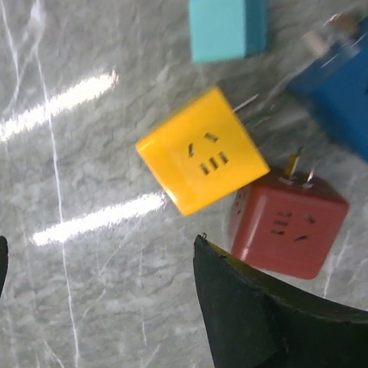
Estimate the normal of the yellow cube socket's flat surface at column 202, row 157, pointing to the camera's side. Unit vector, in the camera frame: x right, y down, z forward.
(-0.04, 0.32, -0.95)
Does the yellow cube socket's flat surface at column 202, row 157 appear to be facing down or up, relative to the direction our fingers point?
Up.
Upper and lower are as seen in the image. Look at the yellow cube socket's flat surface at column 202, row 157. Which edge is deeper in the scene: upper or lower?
The lower edge.
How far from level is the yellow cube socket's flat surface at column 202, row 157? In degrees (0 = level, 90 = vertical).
0 degrees.
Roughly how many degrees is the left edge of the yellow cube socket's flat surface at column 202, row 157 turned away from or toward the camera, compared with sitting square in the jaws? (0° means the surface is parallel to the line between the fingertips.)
Away from the camera by 13 degrees.
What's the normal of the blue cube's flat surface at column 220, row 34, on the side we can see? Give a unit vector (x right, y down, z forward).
(-0.14, 0.32, -0.94)
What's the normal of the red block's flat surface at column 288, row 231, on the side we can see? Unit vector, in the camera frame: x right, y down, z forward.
(-0.03, 0.31, -0.95)
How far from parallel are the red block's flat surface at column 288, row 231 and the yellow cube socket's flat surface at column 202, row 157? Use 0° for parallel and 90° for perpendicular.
1 degree.
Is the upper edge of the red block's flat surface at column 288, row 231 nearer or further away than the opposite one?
Nearer.
